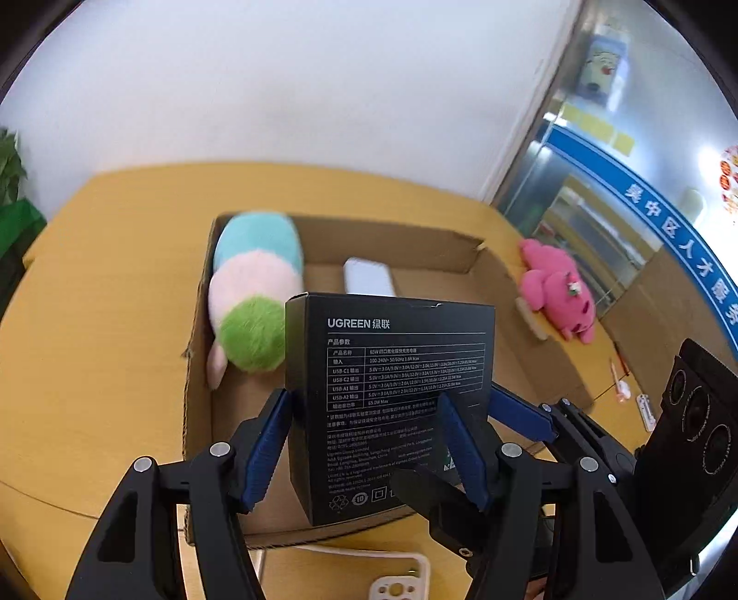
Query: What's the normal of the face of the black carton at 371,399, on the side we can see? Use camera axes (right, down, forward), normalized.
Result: (0.45, 0.00, -0.89)
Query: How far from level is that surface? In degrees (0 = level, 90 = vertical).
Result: 44°.
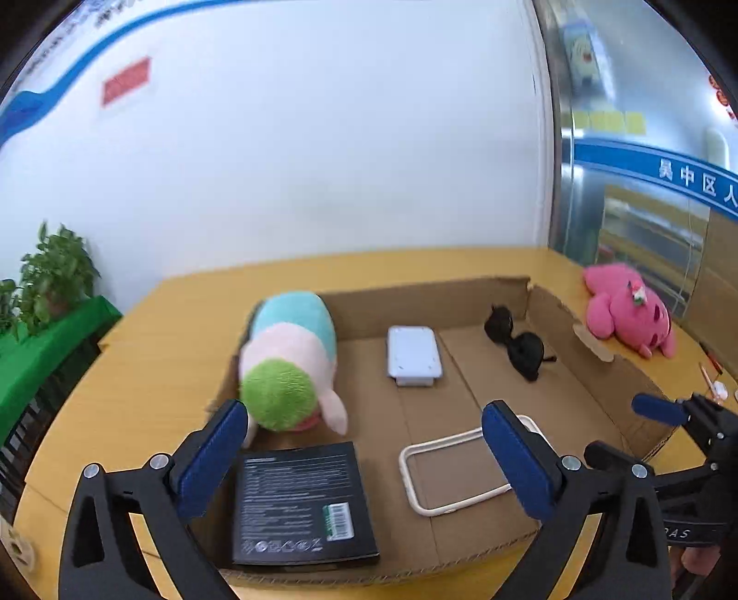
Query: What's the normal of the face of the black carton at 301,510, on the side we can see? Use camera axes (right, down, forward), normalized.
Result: (-0.03, -0.89, -0.45)
